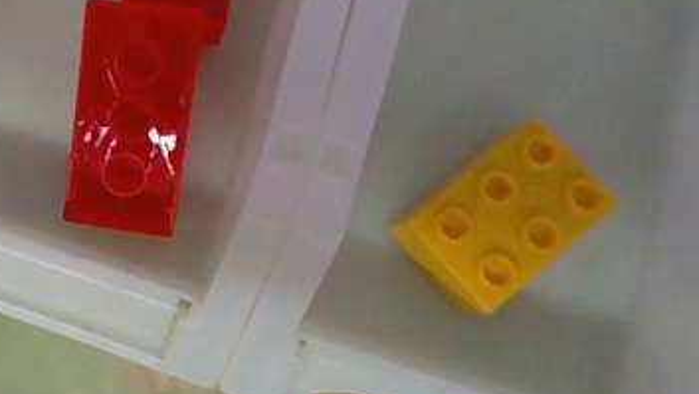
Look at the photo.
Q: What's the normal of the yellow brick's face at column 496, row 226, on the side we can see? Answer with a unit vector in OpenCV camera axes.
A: (0.27, -0.13, -0.95)
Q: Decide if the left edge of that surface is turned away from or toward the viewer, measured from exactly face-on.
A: Toward
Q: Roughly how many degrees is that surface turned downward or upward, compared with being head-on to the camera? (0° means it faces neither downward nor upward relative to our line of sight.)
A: 6 degrees up
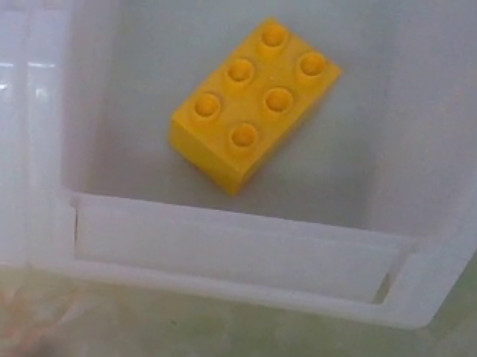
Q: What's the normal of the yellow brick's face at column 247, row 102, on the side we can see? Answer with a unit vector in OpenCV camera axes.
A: (0.20, -0.37, -0.91)
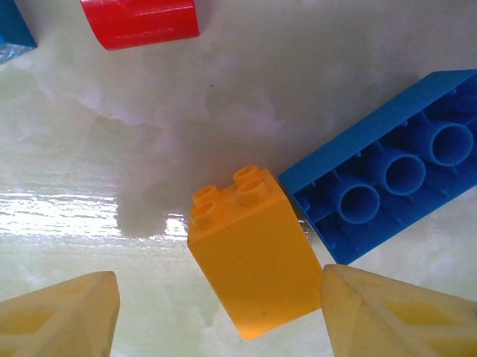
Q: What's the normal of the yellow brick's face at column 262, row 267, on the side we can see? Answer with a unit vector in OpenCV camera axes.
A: (0.09, 0.30, -0.95)
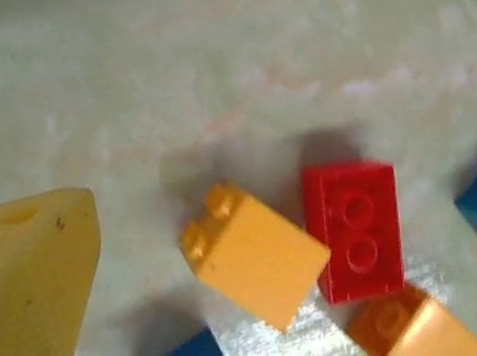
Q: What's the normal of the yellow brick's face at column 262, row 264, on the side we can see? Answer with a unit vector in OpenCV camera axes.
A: (0.21, 0.15, -0.97)
